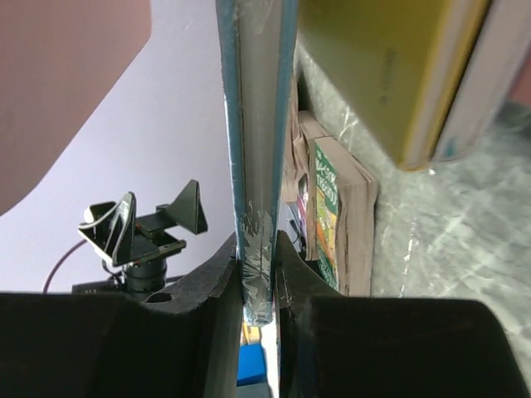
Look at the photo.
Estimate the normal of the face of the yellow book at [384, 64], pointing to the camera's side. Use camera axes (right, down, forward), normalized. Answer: (-0.97, 0.20, -0.09)
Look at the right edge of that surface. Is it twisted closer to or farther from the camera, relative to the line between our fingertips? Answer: closer
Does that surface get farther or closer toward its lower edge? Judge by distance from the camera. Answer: farther
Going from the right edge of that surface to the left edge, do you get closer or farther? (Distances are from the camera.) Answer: farther
